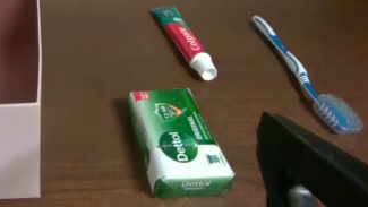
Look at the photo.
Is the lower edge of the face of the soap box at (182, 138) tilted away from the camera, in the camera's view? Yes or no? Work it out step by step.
Normal (right, down, forward): x=0.22, y=-0.72, z=-0.66
Result: No

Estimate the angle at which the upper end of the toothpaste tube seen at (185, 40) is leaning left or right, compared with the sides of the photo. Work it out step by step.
Ends: upper (160, 4); lower (212, 79)
Result: Left by 35°

